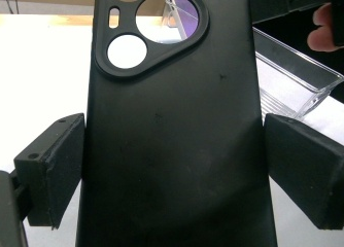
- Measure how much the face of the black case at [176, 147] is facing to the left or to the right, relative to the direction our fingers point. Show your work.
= Normal (right, down, forward): x=0.07, y=-0.23, z=-0.97
Fingers: x=-0.09, y=-0.30, z=0.95
Result: 2° left
